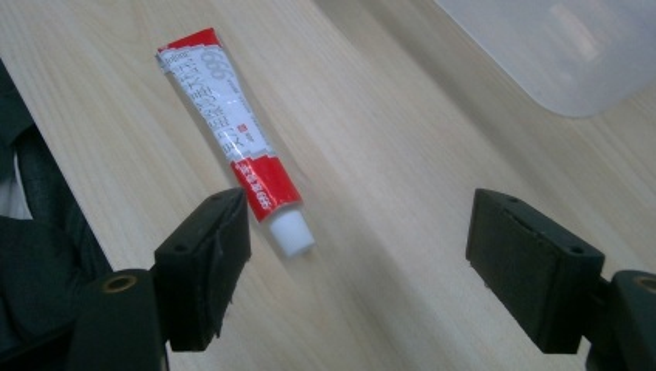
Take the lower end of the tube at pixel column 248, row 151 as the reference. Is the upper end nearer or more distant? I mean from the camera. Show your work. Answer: Ends: upper column 185, row 36; lower column 303, row 251
Axis, lower to upper (right, down, forward): [-0.50, -0.81, 0.32]
Result: More distant
